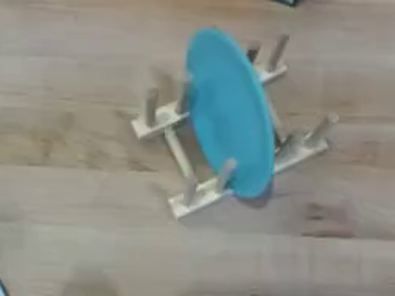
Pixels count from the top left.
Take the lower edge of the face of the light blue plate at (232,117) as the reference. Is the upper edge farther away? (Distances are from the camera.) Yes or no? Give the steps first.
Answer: Normal (right, down, forward): [-0.89, 0.28, -0.35]
Result: No
